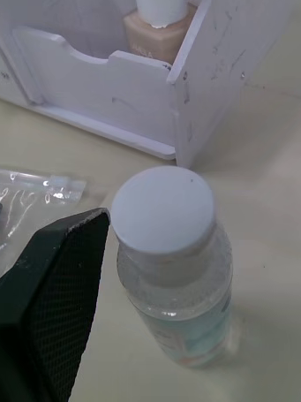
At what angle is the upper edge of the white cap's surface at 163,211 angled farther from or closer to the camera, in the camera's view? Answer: Farther by 27°
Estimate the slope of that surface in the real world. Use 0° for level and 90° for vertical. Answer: 5°
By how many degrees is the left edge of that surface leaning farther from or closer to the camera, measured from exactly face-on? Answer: Farther by 6°
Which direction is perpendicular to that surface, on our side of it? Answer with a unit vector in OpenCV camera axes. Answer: x=-0.12, y=-0.48, z=-0.87
